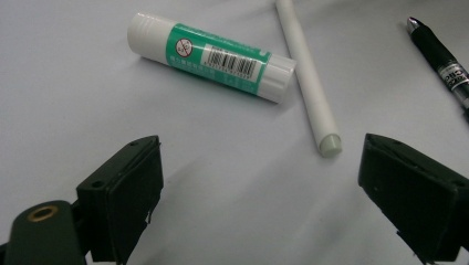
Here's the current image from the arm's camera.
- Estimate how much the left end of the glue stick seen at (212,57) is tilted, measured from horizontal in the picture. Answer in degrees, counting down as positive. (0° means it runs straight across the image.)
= -20
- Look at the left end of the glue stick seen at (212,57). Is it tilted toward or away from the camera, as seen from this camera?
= Away
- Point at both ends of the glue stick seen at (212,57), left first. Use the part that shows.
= (128,27) and (288,85)
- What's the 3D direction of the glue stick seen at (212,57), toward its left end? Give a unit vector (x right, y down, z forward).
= [-0.92, -0.37, 0.12]
